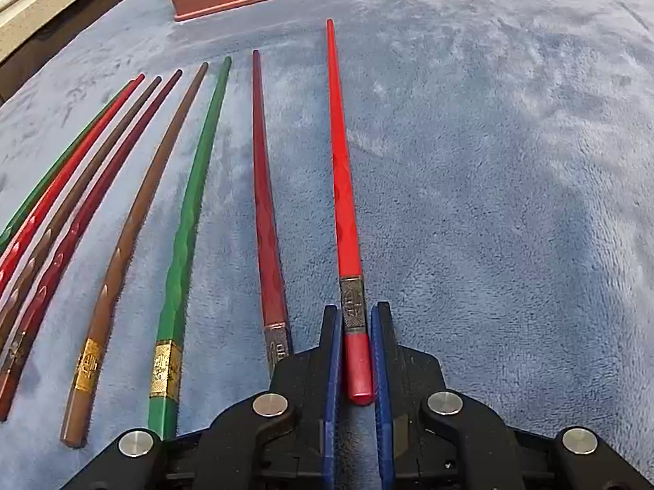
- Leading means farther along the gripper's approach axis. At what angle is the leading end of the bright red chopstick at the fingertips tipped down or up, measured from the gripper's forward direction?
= up by 31°
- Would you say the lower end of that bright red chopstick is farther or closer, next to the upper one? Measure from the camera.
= closer
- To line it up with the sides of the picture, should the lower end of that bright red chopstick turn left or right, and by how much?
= turn it left by 5°
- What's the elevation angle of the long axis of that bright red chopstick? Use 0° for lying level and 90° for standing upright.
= 1°
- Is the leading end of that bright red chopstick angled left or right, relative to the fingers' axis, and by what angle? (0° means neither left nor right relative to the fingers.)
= left by 6°
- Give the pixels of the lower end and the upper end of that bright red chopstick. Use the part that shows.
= [362, 405] and [328, 19]
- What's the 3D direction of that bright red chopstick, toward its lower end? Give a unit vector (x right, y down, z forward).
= [0.04, 0.77, -0.64]
